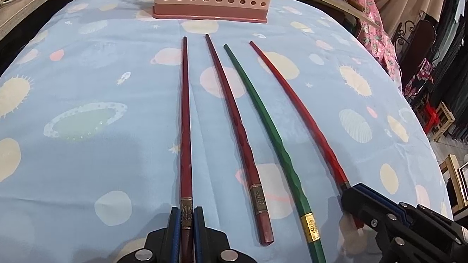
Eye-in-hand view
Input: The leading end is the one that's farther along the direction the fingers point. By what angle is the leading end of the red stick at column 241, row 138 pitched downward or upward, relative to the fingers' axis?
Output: 44 deg up.
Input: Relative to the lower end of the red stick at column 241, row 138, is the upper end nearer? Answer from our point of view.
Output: Nope.
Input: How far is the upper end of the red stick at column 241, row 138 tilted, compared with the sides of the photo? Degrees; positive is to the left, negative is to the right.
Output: 16
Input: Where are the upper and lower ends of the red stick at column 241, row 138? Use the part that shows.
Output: column 206, row 34 and column 267, row 245
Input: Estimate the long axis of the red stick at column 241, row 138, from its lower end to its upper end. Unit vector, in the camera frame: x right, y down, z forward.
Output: x=-0.22, y=-0.79, z=0.57
